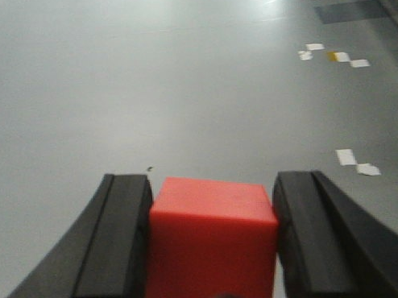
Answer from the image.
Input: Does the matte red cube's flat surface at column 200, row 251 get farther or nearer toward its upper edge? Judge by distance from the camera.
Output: nearer
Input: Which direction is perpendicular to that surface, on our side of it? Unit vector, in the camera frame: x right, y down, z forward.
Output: (-0.08, 0.36, -0.93)
